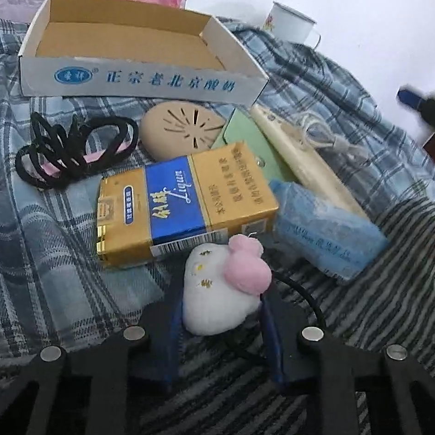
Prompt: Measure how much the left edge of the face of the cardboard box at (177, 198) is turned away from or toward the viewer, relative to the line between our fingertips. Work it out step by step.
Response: Normal (right, down, forward): x=-0.07, y=-0.58, z=-0.82
Line between the fingertips: x=1.00, y=0.01, z=0.00
Result: away from the viewer by 4 deg

